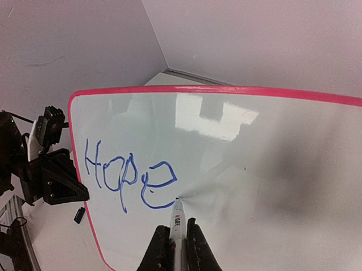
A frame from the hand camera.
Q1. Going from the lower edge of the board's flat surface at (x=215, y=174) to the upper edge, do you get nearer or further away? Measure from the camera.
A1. nearer

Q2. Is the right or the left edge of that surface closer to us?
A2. the right edge

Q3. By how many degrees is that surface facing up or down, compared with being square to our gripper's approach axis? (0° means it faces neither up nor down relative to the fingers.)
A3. up by 12 degrees

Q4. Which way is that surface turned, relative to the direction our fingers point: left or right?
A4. left

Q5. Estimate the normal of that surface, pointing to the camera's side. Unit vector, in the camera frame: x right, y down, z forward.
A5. x=-0.43, y=0.22, z=-0.88

